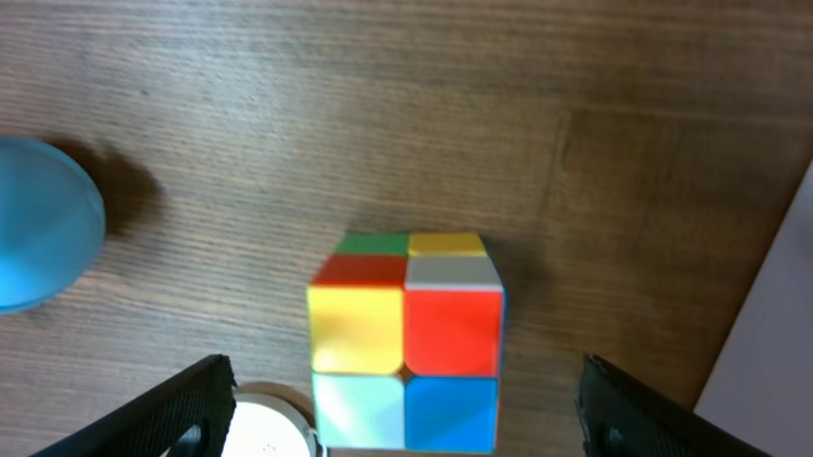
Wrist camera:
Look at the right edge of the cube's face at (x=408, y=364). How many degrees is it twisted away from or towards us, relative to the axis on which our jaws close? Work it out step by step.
Normal (right, down, forward): [-0.05, 0.25, -0.97]
Line between the fingertips: [1.00, 0.01, 0.00]
Result: 3 degrees towards
